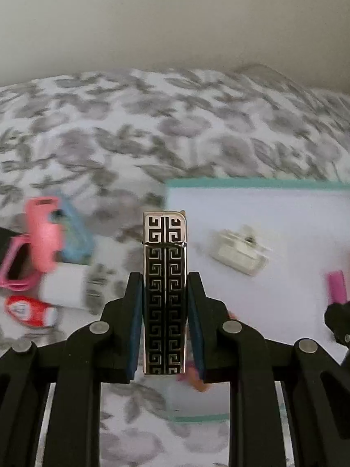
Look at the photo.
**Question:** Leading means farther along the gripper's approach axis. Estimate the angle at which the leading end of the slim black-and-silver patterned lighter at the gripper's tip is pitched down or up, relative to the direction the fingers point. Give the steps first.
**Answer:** Ends: upper (164, 210); lower (166, 375)
Axis, lower to upper (right, down, forward): x=-0.02, y=-0.99, z=0.11
Fingers: x=-0.06, y=-0.33, z=0.94
Result: 64° up.

